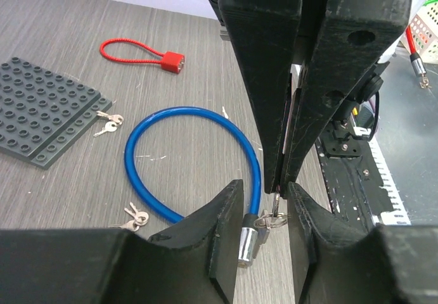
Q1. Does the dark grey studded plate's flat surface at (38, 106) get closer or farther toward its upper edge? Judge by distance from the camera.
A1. Farther.

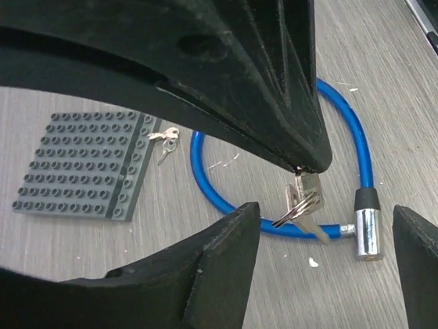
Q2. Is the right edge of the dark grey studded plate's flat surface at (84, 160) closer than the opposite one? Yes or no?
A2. Yes.

